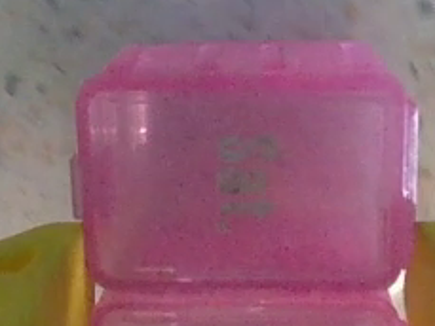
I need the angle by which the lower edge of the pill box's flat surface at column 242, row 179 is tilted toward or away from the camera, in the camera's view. 15 deg away
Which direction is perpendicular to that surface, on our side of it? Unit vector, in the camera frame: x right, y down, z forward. (-0.01, 0.24, -0.97)
